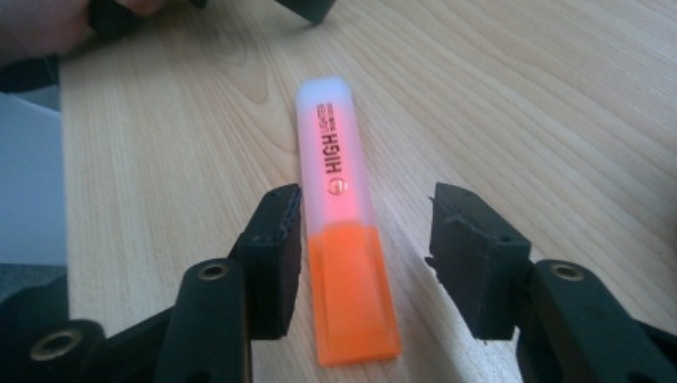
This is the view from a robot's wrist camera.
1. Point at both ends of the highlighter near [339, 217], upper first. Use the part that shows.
[320, 79] and [359, 363]
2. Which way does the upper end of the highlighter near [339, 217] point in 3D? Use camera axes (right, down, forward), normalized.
x=-0.12, y=-0.82, z=0.56
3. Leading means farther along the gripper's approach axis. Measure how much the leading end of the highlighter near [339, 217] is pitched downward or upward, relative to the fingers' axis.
39 degrees upward
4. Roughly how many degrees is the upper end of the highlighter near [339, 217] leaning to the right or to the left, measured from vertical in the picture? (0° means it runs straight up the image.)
8 degrees to the left
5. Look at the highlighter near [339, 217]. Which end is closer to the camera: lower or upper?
the lower end
